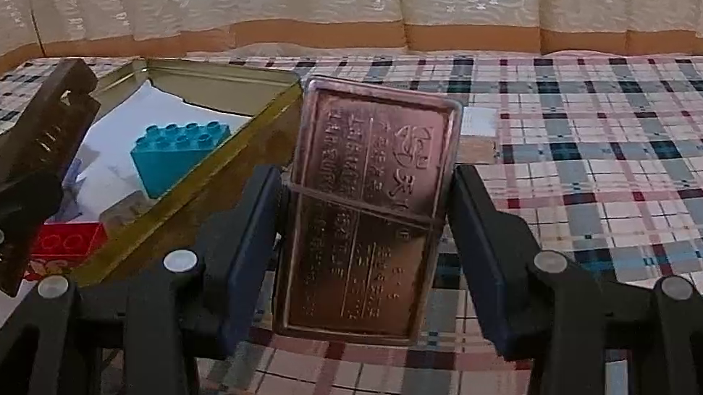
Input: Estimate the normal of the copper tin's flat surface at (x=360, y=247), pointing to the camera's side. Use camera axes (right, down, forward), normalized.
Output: (0.02, 0.17, -0.98)
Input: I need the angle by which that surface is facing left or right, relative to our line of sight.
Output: 3 degrees right
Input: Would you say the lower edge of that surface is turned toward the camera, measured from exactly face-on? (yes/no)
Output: No
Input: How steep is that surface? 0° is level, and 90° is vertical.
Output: 61 degrees
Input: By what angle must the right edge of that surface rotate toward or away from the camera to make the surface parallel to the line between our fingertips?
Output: Turn it 3 degrees toward the camera
